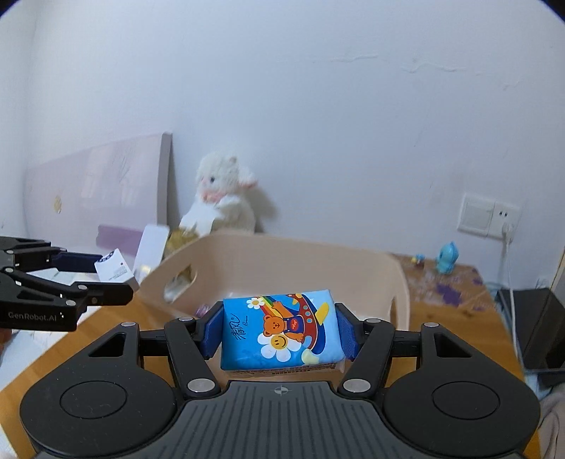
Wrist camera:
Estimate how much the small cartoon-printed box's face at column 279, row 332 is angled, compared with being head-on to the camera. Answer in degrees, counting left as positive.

2

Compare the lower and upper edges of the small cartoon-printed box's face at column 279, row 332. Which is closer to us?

lower

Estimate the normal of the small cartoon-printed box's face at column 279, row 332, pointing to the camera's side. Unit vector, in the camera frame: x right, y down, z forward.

(-0.02, -0.72, -0.69)

